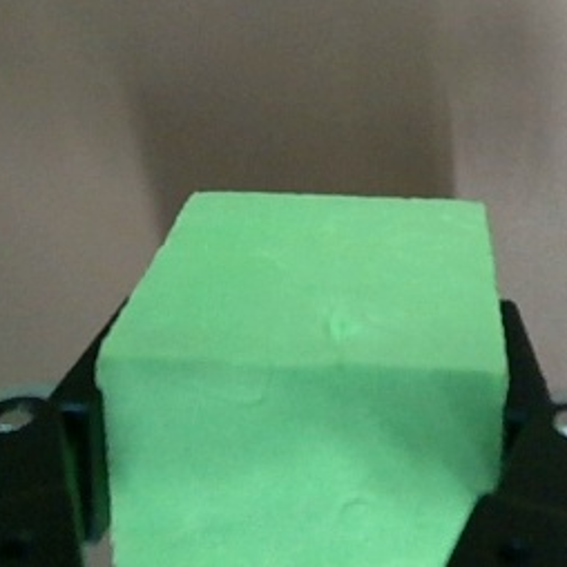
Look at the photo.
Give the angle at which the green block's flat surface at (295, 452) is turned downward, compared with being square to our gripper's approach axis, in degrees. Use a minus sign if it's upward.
2

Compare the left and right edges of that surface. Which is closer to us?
Right.

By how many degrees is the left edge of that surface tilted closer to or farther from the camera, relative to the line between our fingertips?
2° farther.

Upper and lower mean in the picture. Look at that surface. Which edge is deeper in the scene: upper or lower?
Lower.

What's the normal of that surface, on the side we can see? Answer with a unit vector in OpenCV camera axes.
(-0.14, 0.38, -0.91)

